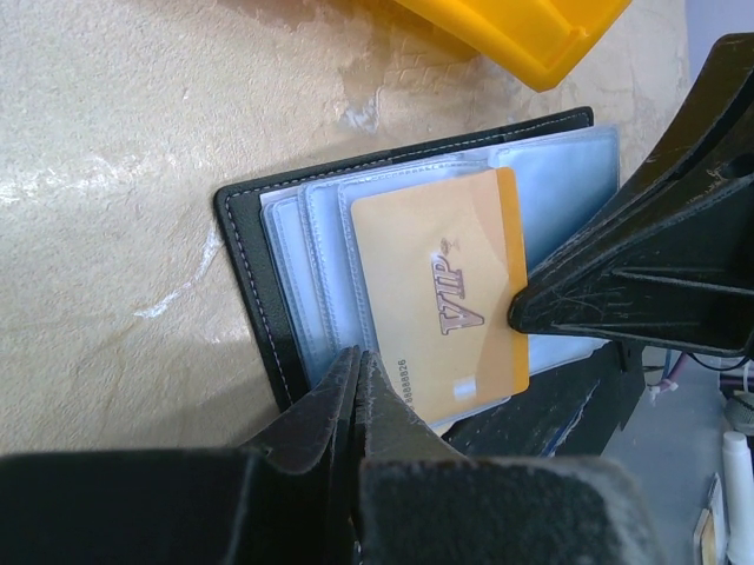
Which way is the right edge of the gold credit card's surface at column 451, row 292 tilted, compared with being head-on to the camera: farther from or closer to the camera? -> farther from the camera
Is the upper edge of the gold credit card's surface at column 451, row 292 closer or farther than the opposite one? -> closer
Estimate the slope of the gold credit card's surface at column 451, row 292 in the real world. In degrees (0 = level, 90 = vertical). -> 33°
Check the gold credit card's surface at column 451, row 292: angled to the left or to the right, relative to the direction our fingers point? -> to the right
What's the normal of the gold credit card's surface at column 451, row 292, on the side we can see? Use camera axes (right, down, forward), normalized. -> (0.23, 0.26, -0.94)
